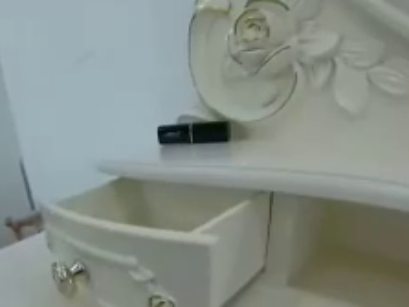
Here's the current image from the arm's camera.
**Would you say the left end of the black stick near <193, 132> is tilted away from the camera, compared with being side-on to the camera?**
yes

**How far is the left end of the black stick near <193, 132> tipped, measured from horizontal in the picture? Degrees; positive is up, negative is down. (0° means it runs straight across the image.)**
-4

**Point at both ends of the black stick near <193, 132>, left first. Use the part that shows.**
<158, 135> and <230, 130>

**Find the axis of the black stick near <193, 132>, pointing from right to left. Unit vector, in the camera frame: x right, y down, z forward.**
x=-0.98, y=0.03, z=0.21

